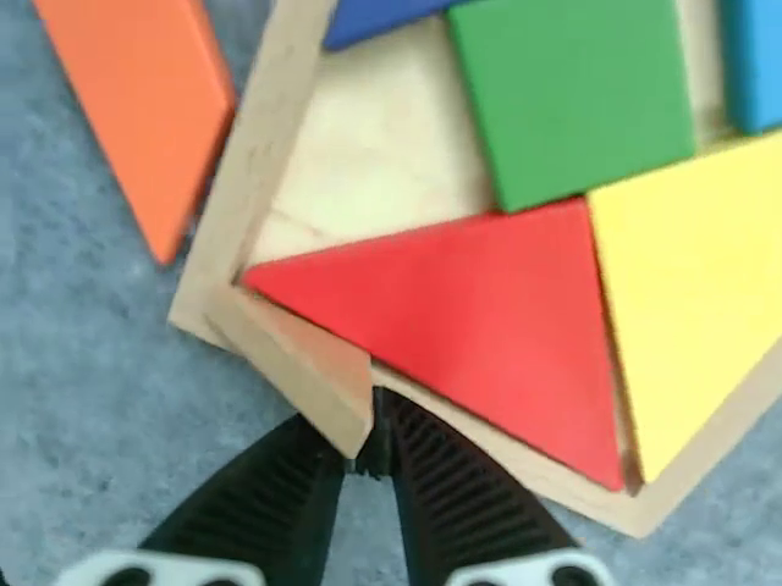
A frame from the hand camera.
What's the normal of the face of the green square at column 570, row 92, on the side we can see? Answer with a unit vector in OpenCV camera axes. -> (-0.05, 0.35, -0.93)
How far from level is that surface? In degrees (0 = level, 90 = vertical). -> 4 degrees
